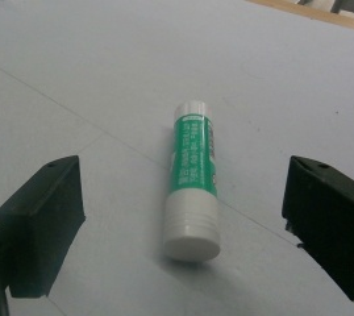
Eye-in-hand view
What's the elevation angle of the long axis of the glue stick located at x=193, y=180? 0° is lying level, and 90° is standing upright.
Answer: 2°.
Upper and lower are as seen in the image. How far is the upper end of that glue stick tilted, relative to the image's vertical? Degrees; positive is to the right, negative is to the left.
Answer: 2
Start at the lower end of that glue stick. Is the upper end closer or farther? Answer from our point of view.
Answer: Farther.
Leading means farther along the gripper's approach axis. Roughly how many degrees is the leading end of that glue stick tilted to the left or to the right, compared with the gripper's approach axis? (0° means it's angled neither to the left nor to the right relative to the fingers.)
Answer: 7° right.
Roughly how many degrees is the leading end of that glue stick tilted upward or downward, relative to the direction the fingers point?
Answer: 33° up.
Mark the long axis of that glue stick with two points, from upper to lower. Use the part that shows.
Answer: x=195, y=102 and x=190, y=261
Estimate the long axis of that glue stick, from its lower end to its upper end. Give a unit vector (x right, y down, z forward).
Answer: (0.06, -0.76, 0.65)
